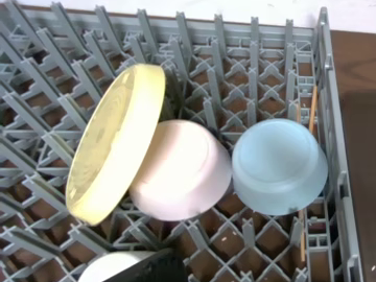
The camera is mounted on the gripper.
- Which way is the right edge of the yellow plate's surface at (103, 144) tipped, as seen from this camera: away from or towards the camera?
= towards the camera
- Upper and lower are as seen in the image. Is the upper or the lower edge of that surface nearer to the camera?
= the lower edge
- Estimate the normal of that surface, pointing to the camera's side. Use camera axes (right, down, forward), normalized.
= x=-0.84, y=-0.35, z=-0.41
